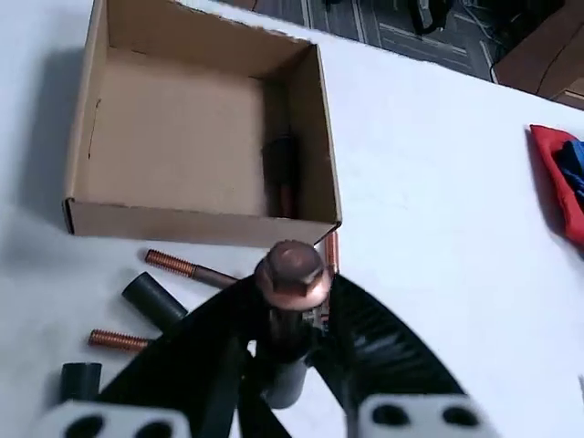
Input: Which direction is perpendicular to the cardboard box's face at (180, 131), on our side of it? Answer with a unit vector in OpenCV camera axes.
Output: [0.37, -0.39, -0.84]
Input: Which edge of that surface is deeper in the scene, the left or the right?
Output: right
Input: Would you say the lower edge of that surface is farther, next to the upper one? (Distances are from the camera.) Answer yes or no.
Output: no
